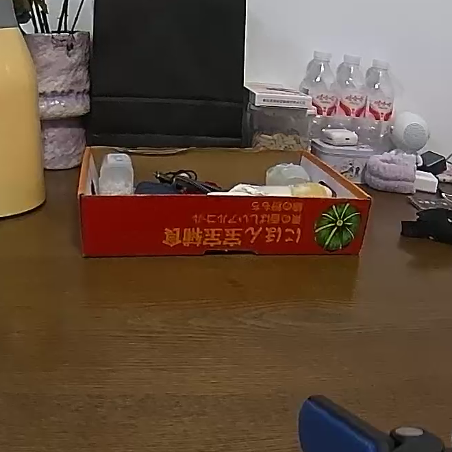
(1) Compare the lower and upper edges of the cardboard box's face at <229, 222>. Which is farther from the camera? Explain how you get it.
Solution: Normal (right, down, forward): [0.20, 0.40, -0.89]
Result: the lower edge
